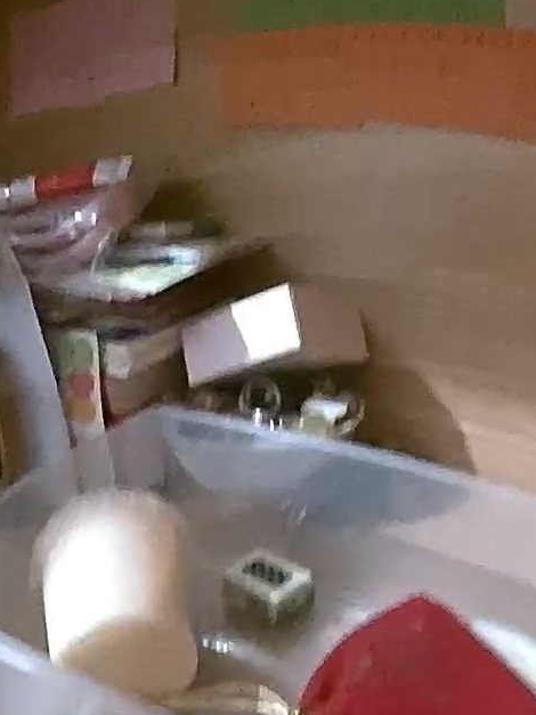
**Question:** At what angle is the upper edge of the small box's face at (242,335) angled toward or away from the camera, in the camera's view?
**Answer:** 4° away

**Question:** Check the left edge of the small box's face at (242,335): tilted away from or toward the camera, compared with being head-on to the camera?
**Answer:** away

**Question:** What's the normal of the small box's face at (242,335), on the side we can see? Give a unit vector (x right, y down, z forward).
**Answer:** [-0.57, -0.04, -0.82]

